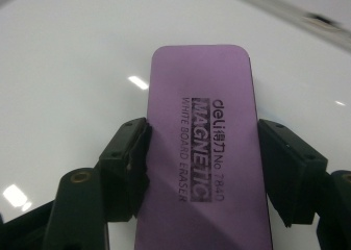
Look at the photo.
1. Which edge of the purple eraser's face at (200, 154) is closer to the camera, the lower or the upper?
The lower edge
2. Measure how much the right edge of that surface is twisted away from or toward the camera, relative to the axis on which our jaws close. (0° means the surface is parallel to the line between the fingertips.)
3 deg toward the camera
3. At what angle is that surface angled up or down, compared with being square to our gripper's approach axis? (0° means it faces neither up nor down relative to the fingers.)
40 deg up
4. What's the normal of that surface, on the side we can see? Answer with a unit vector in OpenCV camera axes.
(-0.06, -0.37, -0.93)
